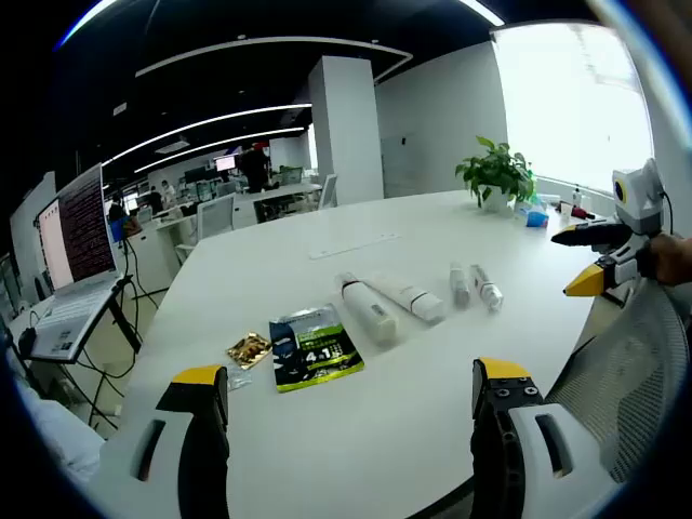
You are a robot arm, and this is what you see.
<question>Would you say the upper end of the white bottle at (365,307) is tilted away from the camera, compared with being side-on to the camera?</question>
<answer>Yes</answer>
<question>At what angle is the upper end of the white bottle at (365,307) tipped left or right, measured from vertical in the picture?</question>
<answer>38 deg left</answer>
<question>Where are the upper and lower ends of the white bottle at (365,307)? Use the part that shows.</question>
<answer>(340,273) and (391,340)</answer>
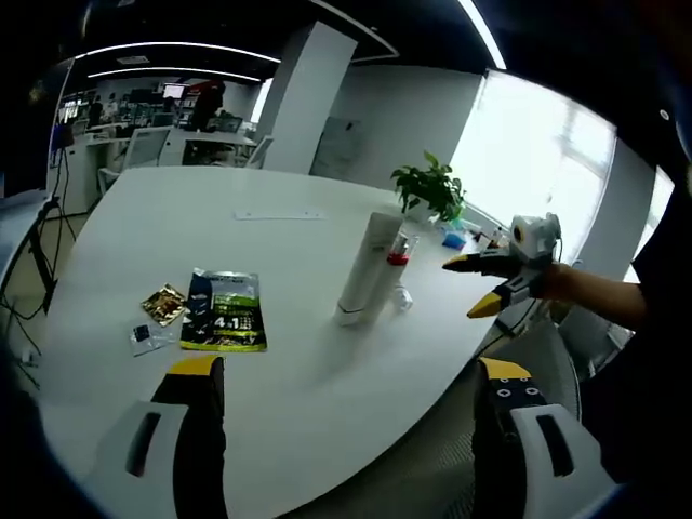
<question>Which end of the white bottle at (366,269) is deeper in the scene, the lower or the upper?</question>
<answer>Lower</answer>
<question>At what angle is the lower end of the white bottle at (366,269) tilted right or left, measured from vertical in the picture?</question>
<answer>22 deg left</answer>
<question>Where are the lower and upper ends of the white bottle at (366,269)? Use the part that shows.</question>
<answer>(343,326) and (388,212)</answer>
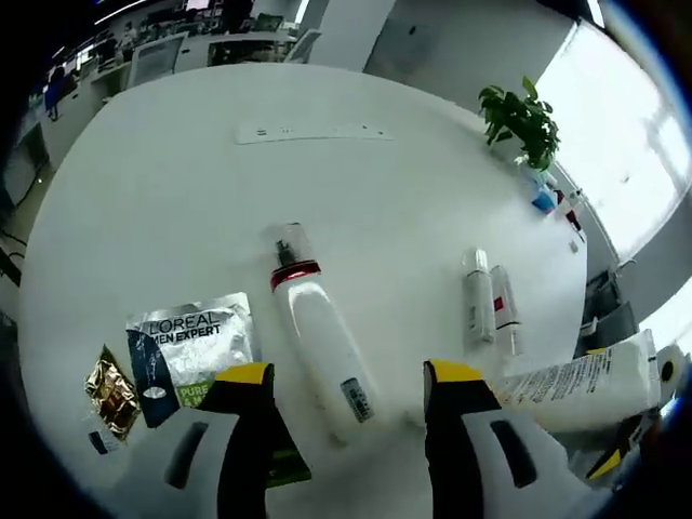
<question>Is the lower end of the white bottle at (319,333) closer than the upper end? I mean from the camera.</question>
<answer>Yes</answer>
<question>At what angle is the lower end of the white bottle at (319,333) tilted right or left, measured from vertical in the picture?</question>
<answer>22 deg right</answer>
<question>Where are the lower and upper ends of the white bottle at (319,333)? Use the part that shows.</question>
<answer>(365,435) and (282,226)</answer>
